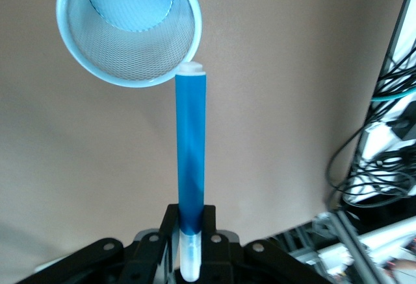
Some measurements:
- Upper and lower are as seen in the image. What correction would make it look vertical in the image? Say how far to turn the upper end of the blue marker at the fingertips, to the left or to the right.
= 0 deg
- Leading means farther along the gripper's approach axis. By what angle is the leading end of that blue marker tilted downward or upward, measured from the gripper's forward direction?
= 75 deg down
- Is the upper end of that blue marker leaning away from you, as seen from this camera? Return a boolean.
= false
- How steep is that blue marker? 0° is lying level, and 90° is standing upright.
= 22 deg
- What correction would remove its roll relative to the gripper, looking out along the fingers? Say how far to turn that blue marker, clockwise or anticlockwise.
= turn it 3 deg anticlockwise
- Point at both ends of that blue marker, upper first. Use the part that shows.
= (191, 61) and (189, 281)
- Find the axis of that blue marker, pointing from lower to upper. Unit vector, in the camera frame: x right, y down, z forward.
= [0.03, -0.91, -0.42]
